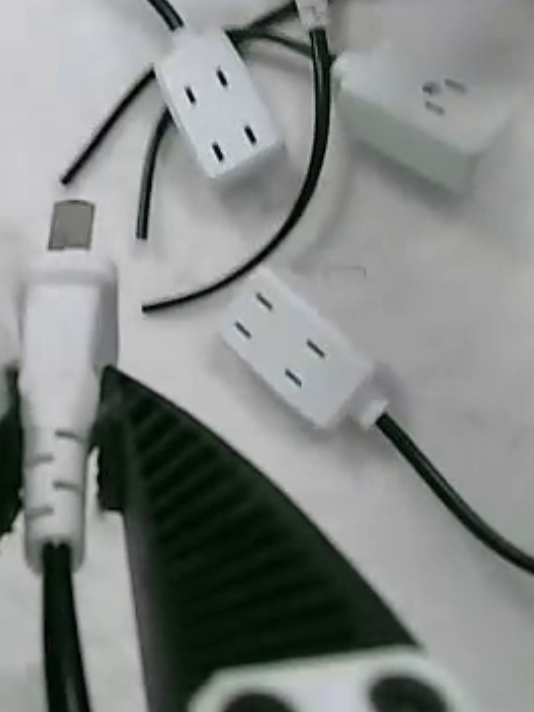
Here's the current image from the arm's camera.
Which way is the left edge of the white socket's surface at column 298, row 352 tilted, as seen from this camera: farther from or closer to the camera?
Farther from the camera
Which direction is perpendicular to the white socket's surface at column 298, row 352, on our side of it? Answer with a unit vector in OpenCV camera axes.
[-0.22, 0.01, -0.97]
